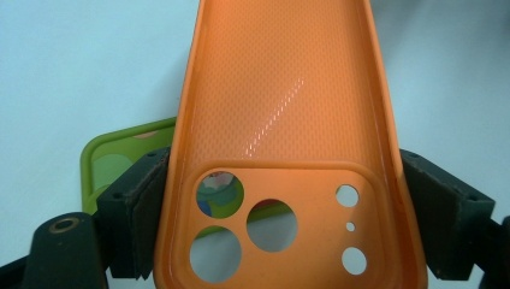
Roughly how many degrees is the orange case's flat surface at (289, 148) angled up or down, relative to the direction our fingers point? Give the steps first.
Normal (right, down, forward): x=-0.04, y=-0.41, z=-0.91
Fingers: x=0.00, y=-0.32, z=0.95
Result: 43 degrees up.
